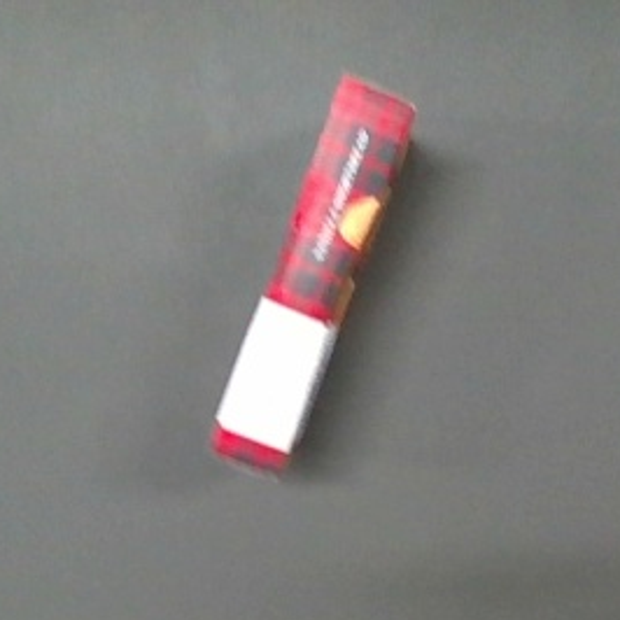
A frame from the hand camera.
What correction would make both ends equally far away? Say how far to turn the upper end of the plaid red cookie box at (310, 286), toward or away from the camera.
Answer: turn it toward the camera by 1 deg
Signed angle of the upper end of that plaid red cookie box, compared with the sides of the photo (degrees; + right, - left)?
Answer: 20
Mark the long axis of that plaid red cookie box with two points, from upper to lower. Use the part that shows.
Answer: (382, 89) and (245, 464)
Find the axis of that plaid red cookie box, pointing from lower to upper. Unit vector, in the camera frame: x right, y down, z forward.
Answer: (0.36, -0.93, 0.00)
